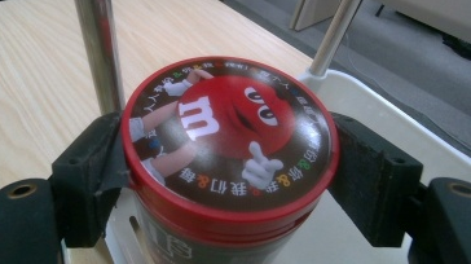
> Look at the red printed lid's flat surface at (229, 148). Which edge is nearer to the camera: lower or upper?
lower
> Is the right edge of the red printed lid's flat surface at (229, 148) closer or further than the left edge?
further
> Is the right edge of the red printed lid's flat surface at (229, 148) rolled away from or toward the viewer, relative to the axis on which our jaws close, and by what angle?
away by 3°
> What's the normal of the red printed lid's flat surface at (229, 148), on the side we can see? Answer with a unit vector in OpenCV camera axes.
[0.16, -0.61, -0.78]
